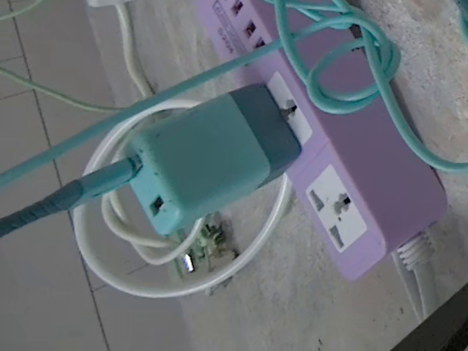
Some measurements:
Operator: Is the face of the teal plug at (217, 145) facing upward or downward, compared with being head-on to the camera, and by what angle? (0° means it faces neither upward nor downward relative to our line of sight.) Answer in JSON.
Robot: {"direction": "up", "degrees": 21}
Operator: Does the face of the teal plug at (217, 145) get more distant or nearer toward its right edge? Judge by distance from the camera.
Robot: more distant
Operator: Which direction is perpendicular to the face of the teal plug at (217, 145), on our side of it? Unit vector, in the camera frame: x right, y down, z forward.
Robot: [0.23, -0.33, -0.92]
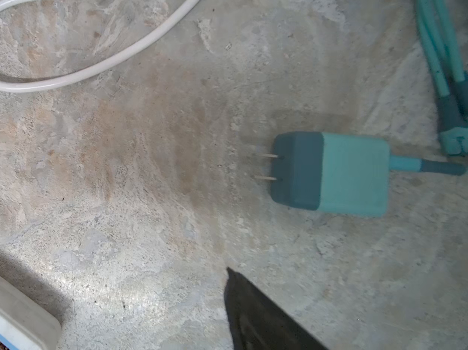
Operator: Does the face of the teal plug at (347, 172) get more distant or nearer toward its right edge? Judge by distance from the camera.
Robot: more distant
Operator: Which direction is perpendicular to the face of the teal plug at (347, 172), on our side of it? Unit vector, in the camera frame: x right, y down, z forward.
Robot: [0.32, 0.06, -0.94]
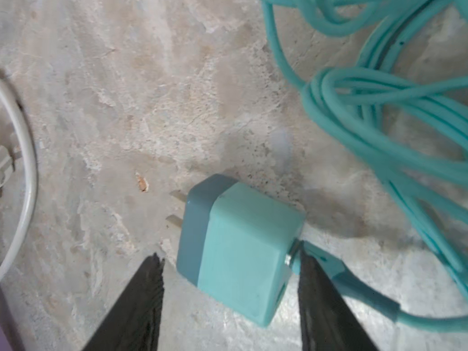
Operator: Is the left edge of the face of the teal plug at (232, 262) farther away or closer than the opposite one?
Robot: farther away
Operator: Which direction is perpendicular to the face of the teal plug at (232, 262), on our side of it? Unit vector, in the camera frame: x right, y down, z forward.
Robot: [-0.43, 0.28, -0.86]
